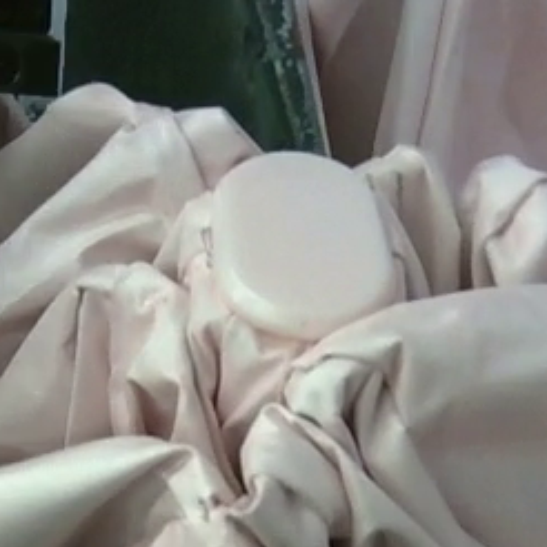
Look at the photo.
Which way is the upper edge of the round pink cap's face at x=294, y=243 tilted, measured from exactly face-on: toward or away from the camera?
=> away
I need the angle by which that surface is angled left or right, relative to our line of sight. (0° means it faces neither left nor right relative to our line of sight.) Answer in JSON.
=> {"direction": "left", "degrees": 1}
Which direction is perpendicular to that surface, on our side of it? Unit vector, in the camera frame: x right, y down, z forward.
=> [-0.03, -0.57, -0.82]
